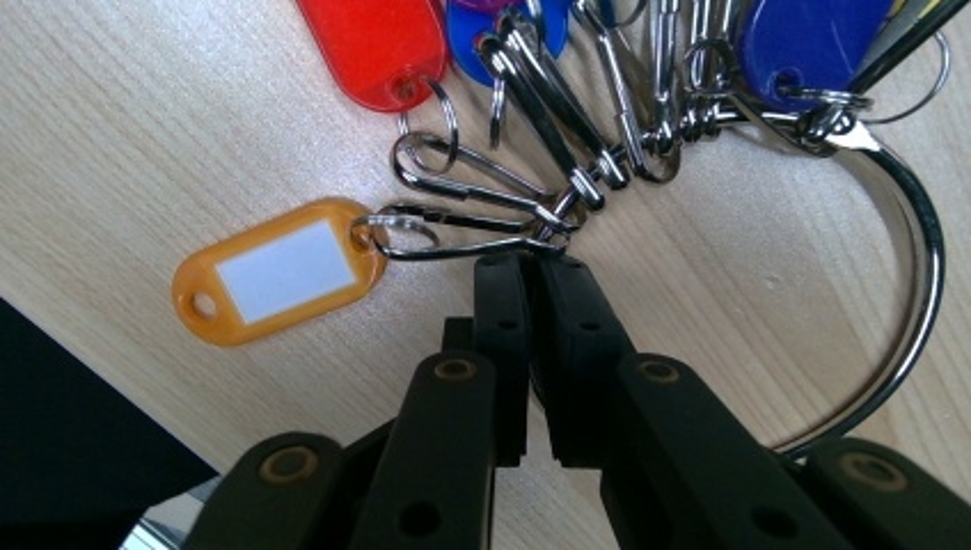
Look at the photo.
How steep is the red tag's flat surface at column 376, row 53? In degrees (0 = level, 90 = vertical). 2°
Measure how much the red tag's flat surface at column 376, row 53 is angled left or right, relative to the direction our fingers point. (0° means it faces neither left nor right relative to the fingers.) 2° left
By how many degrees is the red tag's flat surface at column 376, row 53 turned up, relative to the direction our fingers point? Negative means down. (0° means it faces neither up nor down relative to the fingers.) -2
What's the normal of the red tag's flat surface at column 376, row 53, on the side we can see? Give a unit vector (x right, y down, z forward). x=-0.03, y=0.35, z=-0.94
